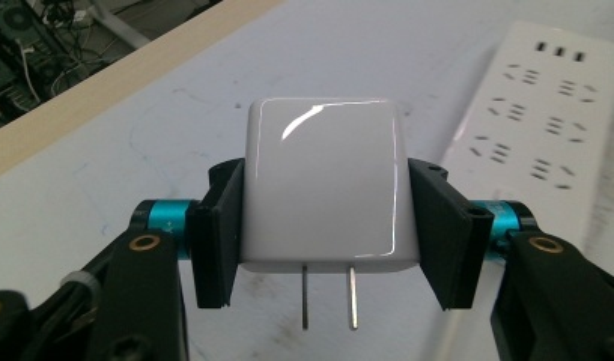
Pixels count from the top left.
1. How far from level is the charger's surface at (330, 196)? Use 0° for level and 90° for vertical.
11 degrees
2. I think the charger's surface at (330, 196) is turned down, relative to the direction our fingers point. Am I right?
no
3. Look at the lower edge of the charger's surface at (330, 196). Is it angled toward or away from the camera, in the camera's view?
toward
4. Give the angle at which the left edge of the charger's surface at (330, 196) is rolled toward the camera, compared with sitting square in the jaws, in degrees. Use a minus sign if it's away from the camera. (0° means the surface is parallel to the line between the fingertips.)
-2
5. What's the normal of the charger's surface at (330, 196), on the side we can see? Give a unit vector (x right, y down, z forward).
(0.00, -0.35, -0.94)
